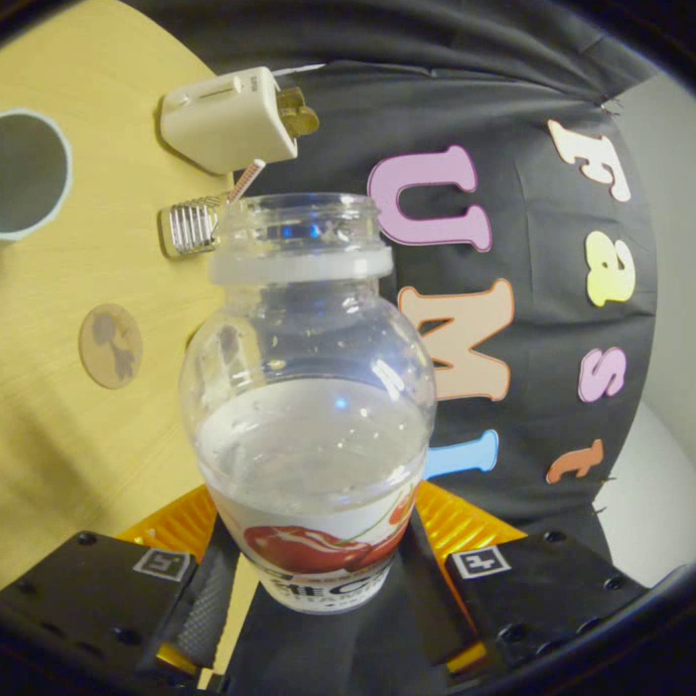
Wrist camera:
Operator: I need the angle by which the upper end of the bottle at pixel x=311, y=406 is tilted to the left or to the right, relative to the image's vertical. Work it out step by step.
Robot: Ends: upper x=308, y=193; lower x=320, y=613
Result: 2 deg left
